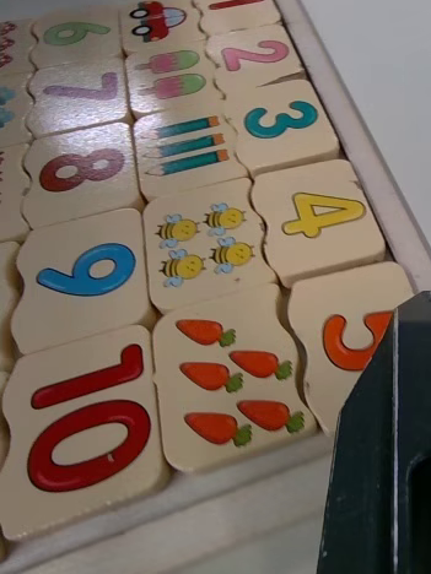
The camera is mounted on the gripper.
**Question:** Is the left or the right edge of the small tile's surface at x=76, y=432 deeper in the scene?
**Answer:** left

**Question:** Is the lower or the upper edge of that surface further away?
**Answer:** upper

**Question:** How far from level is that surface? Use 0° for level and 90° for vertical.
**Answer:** 3 degrees

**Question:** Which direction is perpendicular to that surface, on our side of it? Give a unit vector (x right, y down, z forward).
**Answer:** (-0.28, -0.54, -0.80)

